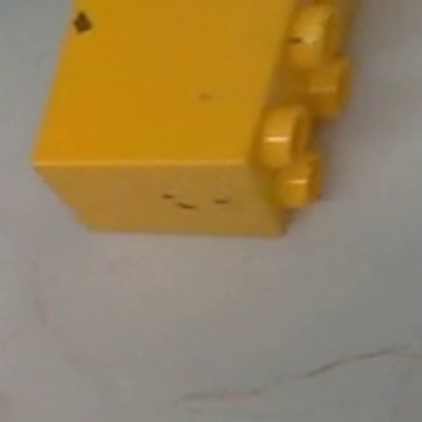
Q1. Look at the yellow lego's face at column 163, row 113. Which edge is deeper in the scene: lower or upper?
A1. upper

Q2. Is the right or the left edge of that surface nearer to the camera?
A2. right

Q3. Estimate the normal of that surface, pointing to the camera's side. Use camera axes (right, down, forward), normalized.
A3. (-0.26, -0.38, -0.89)

